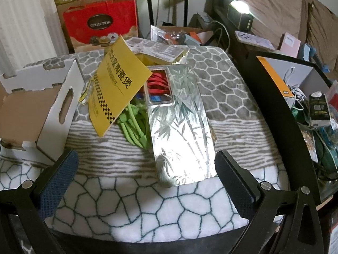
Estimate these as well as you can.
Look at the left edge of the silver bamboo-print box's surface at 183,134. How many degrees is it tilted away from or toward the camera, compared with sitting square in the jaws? toward by 2 degrees
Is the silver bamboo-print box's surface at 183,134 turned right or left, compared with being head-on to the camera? right
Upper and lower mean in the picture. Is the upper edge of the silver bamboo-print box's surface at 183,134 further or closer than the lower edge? further
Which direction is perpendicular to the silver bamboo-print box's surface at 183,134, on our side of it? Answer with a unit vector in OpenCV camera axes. [0.17, -0.23, -0.96]
